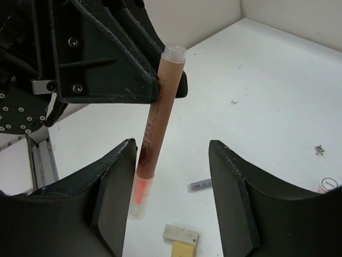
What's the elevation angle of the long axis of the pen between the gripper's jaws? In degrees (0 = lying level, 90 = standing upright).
59 deg.

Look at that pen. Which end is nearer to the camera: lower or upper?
Upper.

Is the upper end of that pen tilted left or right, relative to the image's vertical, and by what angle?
14 deg right.

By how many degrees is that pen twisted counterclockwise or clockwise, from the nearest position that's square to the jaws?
15 deg clockwise.

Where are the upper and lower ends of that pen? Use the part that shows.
(177, 45) and (133, 217)

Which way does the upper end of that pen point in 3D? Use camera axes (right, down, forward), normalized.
x=0.23, y=-0.81, z=-0.54

